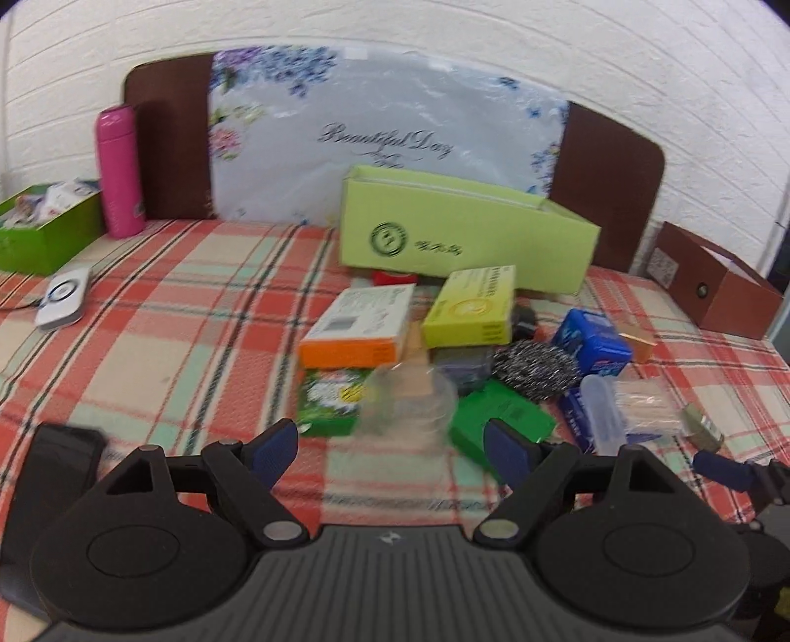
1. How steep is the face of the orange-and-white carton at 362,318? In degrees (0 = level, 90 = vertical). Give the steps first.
Normal (right, down, forward): [-0.09, -0.92, -0.39]
Up: [0.14, -0.78, -0.60]
Result: 20 deg
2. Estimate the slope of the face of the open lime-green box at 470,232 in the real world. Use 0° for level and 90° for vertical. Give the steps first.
Normal (right, down, forward): [0.04, 0.53, -0.85]
Up: [0.14, -0.78, -0.60]
Result: 84 deg
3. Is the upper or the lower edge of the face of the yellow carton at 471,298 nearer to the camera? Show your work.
Normal (right, down, forward): [-0.24, -0.87, -0.43]
Result: The lower edge
